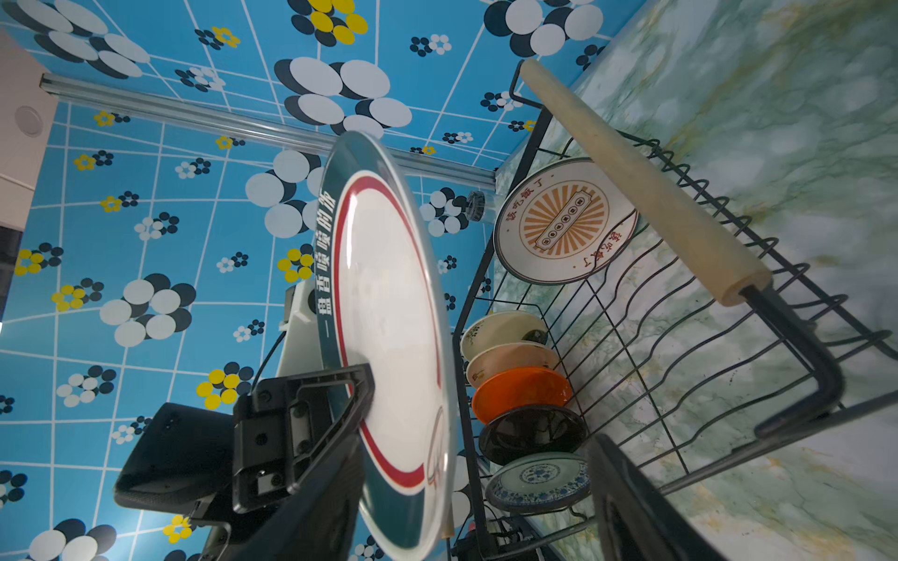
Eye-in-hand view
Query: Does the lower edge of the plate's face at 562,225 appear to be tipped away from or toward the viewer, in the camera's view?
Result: away from the viewer
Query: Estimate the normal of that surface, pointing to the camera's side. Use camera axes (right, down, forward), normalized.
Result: (-0.01, 0.71, -0.70)
